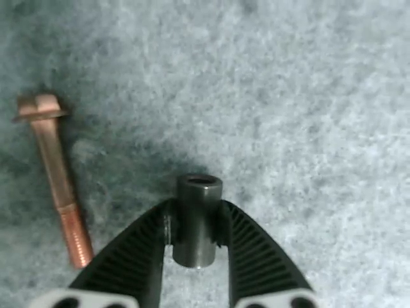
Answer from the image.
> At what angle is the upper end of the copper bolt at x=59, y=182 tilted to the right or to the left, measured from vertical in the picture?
16 degrees to the left
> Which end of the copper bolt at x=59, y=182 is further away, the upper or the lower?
the lower end
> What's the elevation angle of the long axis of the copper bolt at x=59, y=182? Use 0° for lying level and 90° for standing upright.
3 degrees
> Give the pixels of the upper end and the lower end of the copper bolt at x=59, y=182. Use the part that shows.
x=35, y=95 and x=83, y=266
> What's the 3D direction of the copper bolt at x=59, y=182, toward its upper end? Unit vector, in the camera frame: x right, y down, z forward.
x=-0.18, y=-0.97, z=-0.17
